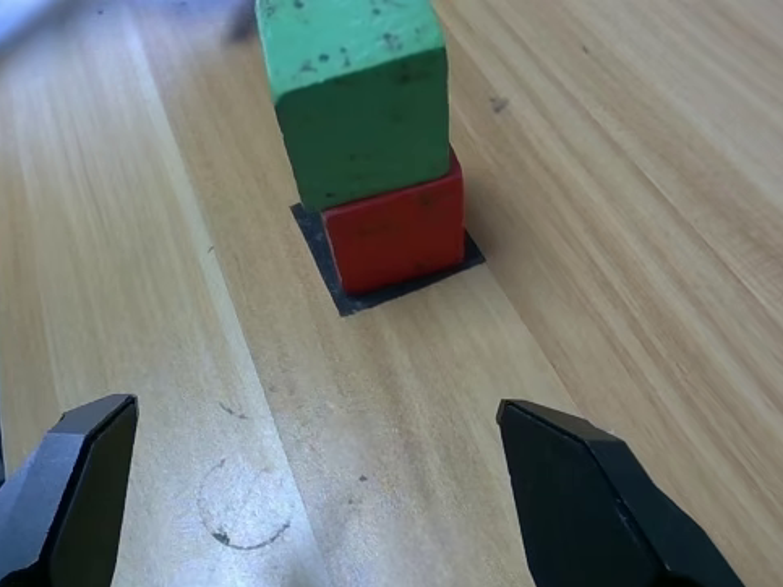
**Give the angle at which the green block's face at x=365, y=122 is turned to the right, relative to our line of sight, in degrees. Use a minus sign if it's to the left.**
14

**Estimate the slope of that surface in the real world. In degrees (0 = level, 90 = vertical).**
89°.

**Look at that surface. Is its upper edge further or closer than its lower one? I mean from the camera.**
Closer.

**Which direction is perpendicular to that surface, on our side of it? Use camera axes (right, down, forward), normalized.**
(0.20, 0.79, -0.58)

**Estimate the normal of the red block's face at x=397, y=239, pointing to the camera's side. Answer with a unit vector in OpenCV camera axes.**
(0.24, 0.76, -0.61)

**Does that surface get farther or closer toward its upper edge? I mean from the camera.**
Closer.

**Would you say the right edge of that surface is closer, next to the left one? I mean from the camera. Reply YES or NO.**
NO

